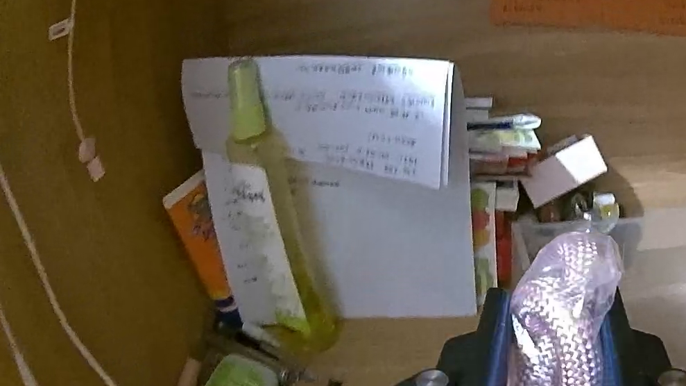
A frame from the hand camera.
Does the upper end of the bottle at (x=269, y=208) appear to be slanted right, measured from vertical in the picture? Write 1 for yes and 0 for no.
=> 0
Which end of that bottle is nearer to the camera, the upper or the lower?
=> The upper end.
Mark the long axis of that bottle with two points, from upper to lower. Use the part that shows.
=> (x=240, y=59) and (x=320, y=351)
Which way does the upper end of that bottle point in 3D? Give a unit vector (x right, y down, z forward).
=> (-0.19, -0.90, -0.38)
